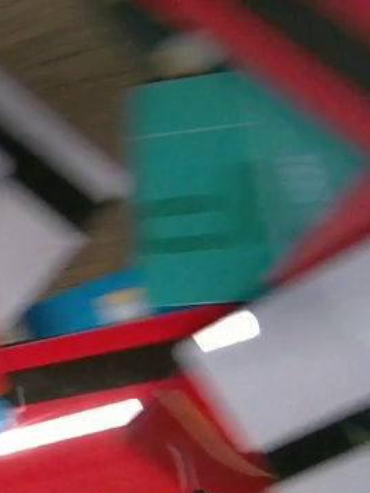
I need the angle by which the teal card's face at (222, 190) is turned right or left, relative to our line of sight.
right by 15°
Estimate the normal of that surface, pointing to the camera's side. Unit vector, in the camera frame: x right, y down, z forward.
[0.20, 0.13, -0.97]
